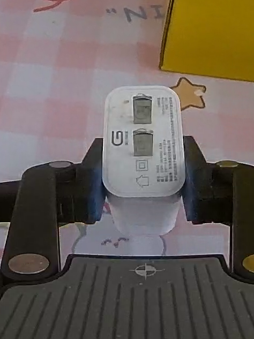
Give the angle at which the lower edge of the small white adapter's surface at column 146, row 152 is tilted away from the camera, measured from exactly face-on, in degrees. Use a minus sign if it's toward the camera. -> -28
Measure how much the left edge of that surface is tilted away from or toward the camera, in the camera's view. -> away from the camera by 2 deg
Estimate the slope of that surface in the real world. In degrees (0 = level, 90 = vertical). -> 7 deg
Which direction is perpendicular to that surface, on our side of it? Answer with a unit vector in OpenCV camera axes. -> x=-0.06, y=-0.43, z=-0.90
